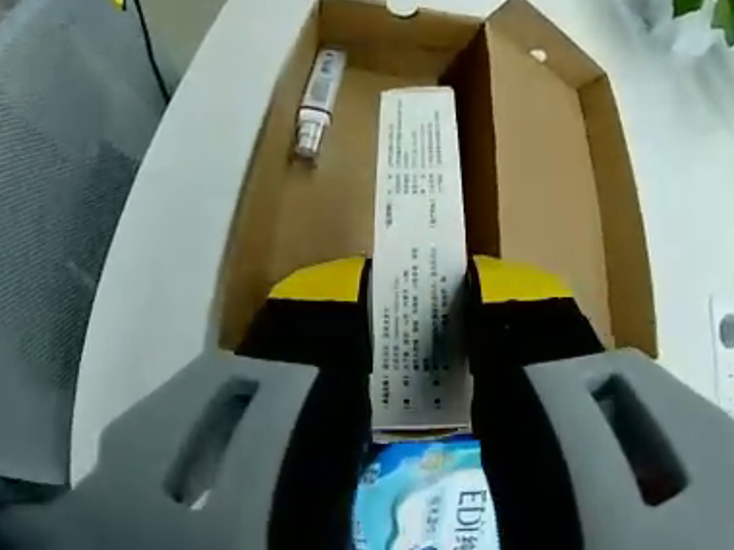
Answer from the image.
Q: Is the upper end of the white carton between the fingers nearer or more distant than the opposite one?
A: More distant
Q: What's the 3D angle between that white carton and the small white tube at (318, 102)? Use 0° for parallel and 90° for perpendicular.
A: 10 deg
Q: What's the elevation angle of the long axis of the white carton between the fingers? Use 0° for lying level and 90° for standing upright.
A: 3 deg
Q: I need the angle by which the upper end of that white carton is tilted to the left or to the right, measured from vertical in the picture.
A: To the left by 2 deg
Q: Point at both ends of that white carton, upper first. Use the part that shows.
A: (415, 88) and (425, 439)
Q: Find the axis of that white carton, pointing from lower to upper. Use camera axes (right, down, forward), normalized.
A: [0.04, -0.96, 0.28]
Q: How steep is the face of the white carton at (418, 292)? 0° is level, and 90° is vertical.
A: 12 deg
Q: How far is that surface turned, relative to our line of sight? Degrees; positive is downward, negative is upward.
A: -14
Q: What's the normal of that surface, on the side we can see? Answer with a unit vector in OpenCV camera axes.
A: [-0.12, -0.29, -0.95]
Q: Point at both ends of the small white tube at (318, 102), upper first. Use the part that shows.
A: (335, 48) and (302, 157)
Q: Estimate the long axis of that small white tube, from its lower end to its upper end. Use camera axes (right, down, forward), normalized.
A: [0.17, -0.97, 0.15]
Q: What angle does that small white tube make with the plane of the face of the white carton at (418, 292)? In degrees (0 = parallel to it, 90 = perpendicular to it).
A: 7 deg
